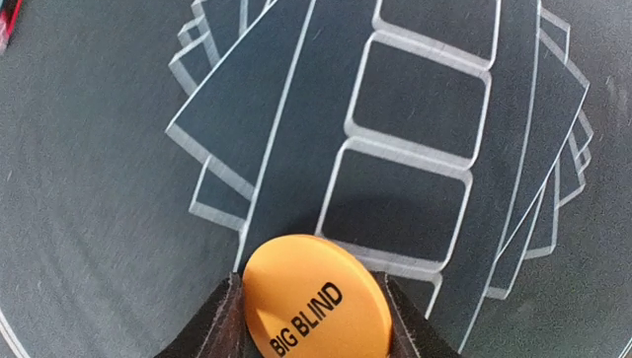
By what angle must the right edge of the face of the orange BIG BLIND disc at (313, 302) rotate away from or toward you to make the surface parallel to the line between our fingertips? turn it away from me by 30°
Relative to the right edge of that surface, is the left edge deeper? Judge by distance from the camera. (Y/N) Y
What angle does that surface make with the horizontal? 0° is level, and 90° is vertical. 34°
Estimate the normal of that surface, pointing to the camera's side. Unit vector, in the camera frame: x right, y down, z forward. [-0.49, 0.05, -0.87]
